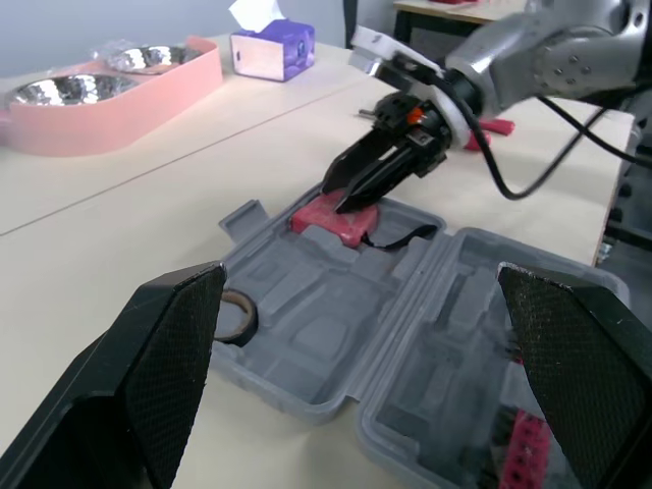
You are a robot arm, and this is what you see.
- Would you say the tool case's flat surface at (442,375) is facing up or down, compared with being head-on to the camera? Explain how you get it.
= Normal (right, down, forward): (0.04, -0.76, -0.65)
Result: up
